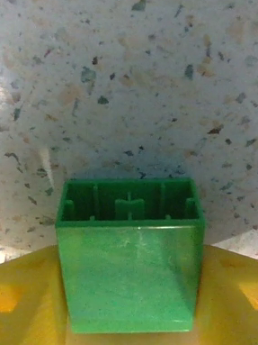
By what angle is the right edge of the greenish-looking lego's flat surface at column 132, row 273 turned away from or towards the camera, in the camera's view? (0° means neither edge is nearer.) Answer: 3 degrees away
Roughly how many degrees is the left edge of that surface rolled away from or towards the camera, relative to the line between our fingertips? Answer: 1 degree towards
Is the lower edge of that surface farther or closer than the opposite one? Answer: farther
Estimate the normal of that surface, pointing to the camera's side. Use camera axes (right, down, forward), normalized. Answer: x=0.02, y=0.51, z=-0.86
